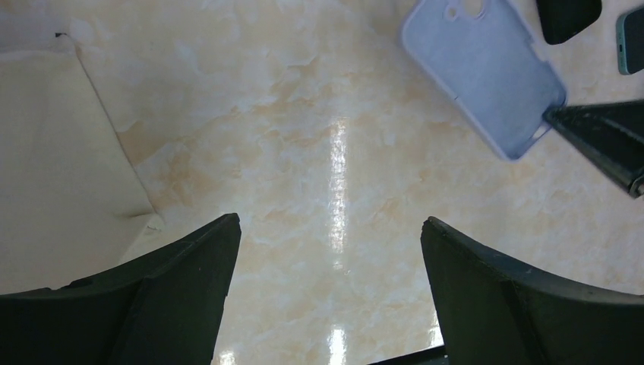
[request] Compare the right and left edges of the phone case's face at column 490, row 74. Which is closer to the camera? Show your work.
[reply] Normal (right, down, forward): x=0.22, y=0.27, z=-0.94
Result: the left edge
